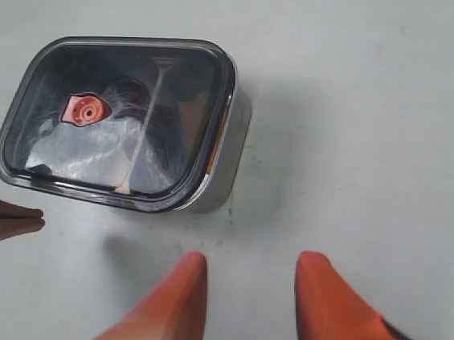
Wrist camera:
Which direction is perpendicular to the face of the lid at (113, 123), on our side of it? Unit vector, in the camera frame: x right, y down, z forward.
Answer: [-0.39, -0.31, -0.87]
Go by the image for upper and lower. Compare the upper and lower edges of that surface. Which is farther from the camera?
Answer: upper
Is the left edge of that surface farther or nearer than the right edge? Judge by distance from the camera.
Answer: farther
